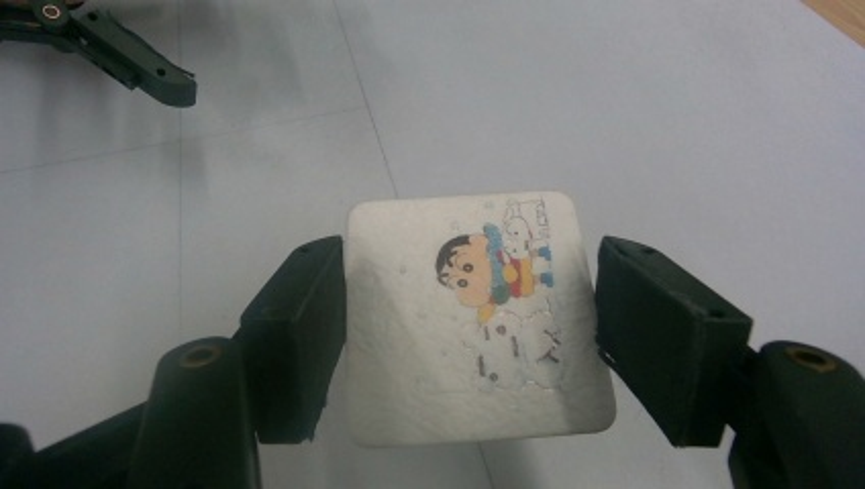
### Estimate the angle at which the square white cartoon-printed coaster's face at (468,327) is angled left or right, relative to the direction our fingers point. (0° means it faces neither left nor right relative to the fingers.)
Left by 3 degrees.

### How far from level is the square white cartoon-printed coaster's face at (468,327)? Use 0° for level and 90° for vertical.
11 degrees.

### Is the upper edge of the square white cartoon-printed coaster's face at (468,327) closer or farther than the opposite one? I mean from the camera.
Farther.

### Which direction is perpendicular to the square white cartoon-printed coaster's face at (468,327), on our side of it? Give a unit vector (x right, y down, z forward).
x=-0.03, y=-0.37, z=-0.93

